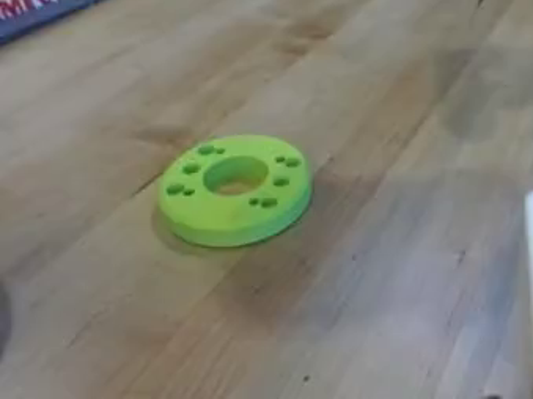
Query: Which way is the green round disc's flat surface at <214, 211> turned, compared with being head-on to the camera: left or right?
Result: Left
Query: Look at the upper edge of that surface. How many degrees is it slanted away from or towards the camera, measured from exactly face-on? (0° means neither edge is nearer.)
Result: Away by 45 degrees
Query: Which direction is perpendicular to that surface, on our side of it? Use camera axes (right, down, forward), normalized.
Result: x=-0.13, y=-0.71, z=-0.69
